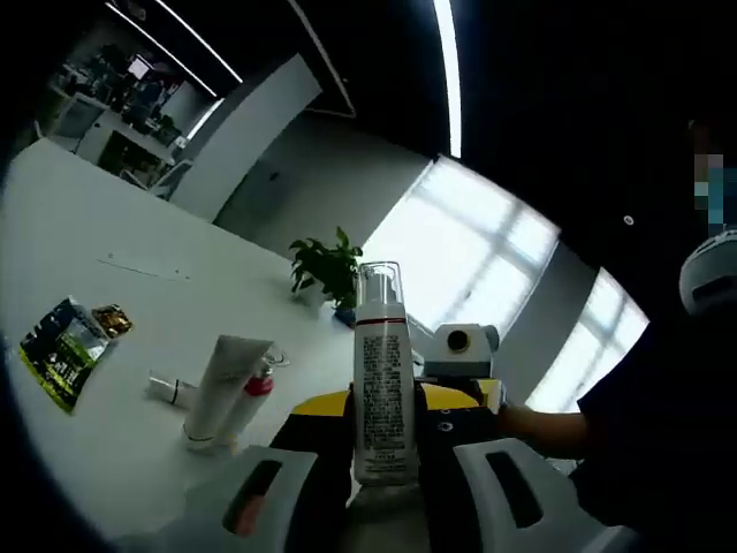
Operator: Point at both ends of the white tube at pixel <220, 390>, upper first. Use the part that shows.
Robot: <252, 329> and <193, 450>
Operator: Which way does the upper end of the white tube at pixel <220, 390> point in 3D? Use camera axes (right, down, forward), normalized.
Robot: [0.58, -0.81, 0.00]
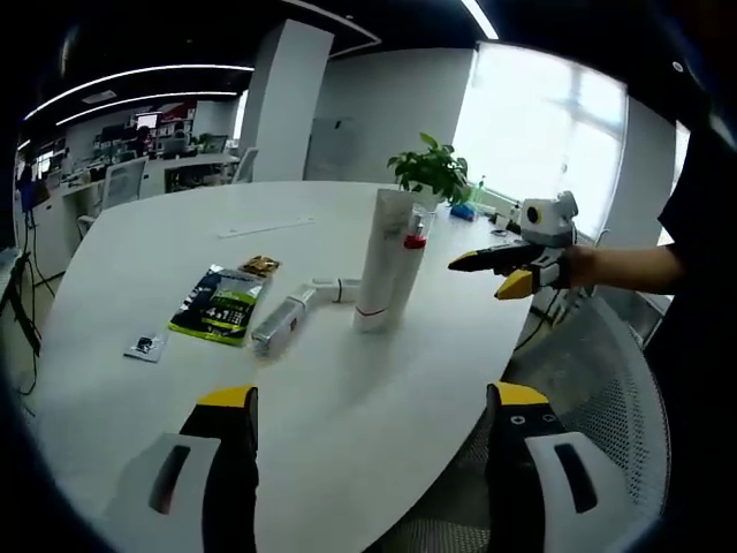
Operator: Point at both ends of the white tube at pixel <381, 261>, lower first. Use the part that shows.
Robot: <366, 332> and <396, 190>
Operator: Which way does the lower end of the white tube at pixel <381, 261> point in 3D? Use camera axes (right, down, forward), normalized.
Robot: [-0.16, 0.86, 0.48]
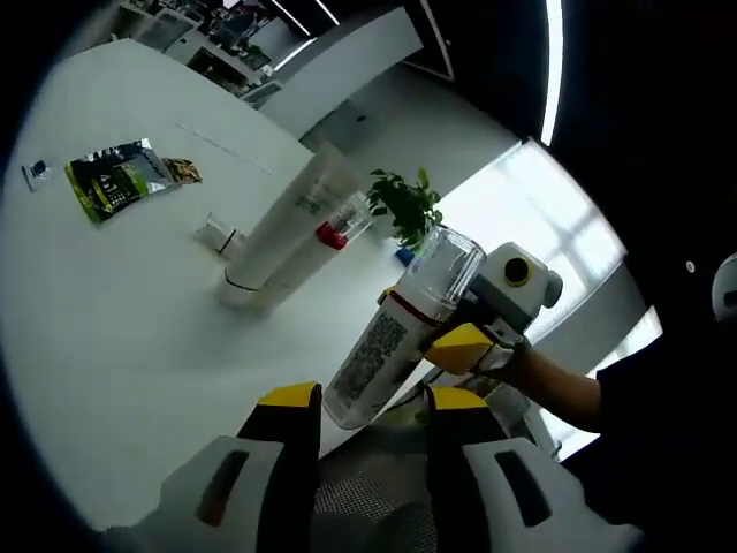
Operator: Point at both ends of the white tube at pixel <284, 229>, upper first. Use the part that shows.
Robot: <348, 160> and <228, 305>
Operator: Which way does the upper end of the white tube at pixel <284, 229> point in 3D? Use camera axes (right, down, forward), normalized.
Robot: [0.71, -0.63, -0.32]
